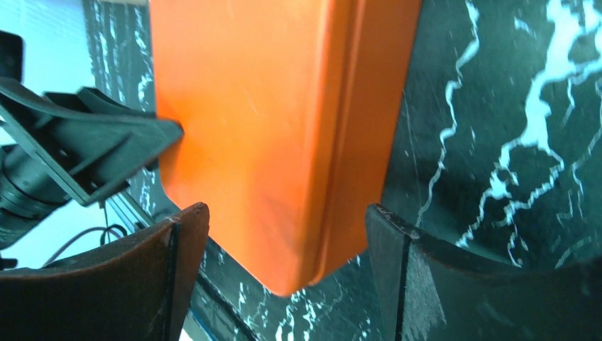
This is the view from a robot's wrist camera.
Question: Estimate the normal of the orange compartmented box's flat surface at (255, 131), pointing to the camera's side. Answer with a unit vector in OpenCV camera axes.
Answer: x=-0.72, y=0.16, z=-0.67

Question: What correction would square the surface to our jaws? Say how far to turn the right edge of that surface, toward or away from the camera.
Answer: Turn it away from the camera by 47 degrees

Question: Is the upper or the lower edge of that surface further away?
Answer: Lower

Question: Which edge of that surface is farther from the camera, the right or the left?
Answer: Left

